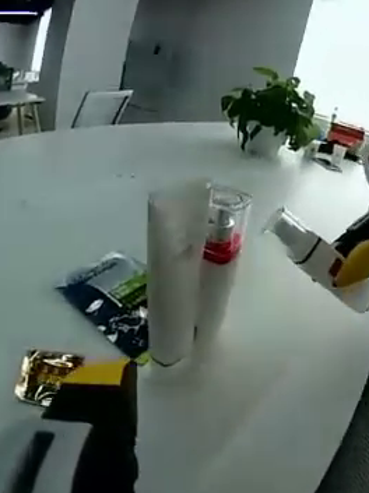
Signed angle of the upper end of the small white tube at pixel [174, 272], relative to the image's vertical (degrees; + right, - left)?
5

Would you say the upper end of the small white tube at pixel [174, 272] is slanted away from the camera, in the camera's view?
No.

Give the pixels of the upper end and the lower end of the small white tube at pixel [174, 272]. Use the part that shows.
[185, 178] and [169, 366]

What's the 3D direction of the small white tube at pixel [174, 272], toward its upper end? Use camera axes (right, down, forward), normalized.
[0.11, -0.87, -0.48]

